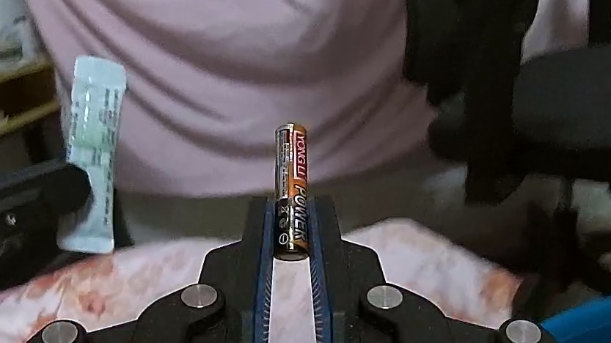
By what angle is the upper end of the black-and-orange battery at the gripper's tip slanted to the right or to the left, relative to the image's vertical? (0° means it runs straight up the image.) left by 1 degree
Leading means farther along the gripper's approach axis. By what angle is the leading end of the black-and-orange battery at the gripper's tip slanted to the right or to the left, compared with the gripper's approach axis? 0 degrees
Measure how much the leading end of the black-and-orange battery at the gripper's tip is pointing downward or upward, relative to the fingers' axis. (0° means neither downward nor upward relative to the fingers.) up by 26 degrees
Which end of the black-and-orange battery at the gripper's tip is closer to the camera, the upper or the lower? lower
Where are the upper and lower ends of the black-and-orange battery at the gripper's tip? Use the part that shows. (290, 123) and (293, 259)
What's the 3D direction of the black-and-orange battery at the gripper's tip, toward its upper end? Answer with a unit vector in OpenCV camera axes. [-0.04, -0.78, 0.63]
